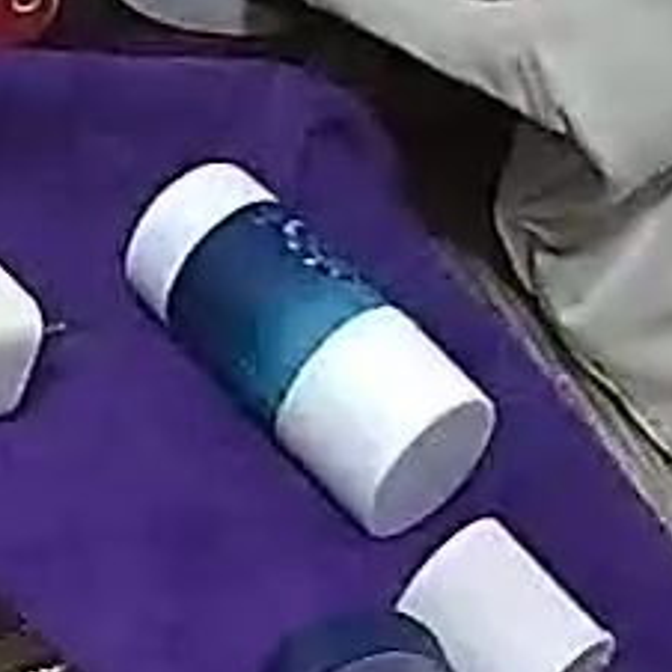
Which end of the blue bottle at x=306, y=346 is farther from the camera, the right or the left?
Left.

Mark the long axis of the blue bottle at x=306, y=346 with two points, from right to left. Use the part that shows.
x=453, y=499 and x=152, y=199

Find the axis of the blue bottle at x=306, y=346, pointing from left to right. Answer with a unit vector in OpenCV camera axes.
[0.66, 0.62, -0.41]

